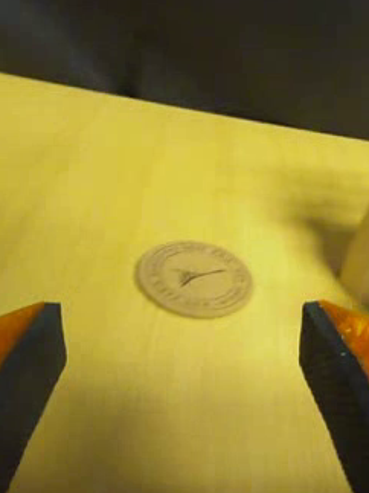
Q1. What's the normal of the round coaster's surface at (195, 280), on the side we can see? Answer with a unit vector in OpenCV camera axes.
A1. (0.18, -0.72, -0.67)

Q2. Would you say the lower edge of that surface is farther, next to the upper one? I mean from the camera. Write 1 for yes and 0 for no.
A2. 0

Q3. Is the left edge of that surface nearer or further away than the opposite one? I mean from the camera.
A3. Nearer

